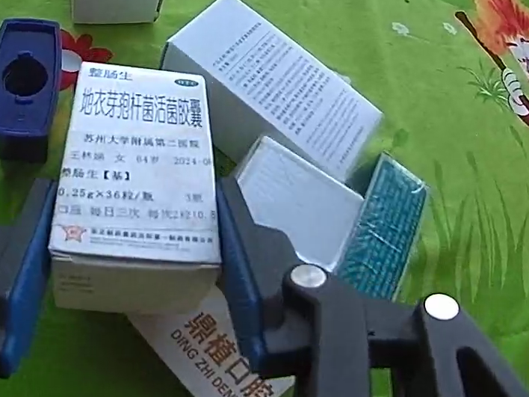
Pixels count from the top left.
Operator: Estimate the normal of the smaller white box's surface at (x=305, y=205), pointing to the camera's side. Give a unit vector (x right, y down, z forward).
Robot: (0.37, -0.31, -0.88)
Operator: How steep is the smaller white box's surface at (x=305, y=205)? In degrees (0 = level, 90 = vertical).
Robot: 1 deg
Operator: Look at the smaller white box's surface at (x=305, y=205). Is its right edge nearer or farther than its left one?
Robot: farther
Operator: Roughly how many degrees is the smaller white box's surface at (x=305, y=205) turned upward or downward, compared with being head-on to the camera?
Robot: 19 deg up
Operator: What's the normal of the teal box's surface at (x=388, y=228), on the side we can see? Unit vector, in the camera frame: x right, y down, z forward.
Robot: (0.41, -0.32, -0.85)
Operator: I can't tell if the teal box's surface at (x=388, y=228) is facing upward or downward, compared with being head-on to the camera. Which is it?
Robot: up
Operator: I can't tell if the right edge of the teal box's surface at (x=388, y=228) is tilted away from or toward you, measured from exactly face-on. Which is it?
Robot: away
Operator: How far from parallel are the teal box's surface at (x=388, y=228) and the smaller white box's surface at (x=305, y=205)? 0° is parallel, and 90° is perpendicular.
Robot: 2 deg
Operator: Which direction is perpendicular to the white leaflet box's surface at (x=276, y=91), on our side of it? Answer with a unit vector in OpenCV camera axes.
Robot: (0.36, -0.34, -0.87)
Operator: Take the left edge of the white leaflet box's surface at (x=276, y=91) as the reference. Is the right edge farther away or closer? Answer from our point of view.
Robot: farther away
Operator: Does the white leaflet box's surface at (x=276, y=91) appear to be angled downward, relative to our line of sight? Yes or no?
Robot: no
